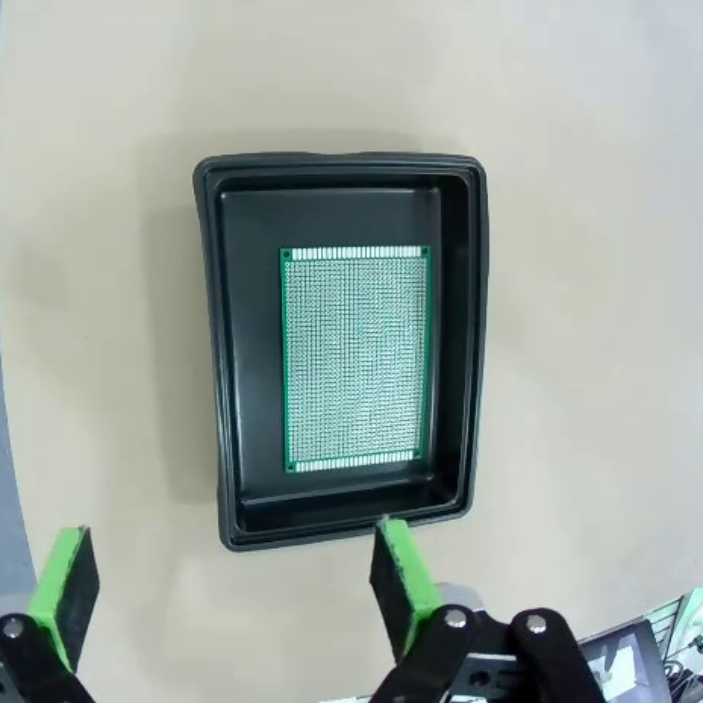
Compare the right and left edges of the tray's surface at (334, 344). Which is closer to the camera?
The left edge.
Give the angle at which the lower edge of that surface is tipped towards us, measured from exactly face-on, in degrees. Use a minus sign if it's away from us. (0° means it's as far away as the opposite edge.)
-14
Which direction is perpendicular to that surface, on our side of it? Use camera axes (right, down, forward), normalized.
(0.30, 0.24, -0.92)
